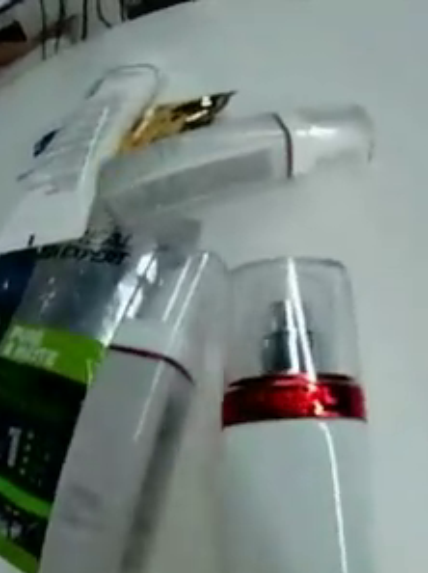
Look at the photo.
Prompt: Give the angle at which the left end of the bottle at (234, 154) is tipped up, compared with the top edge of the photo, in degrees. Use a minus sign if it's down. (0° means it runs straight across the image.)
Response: -14

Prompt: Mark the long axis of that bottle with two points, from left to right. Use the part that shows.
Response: (103, 199) and (372, 132)

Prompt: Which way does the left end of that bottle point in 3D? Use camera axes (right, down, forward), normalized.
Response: x=-0.95, y=0.31, z=-0.01

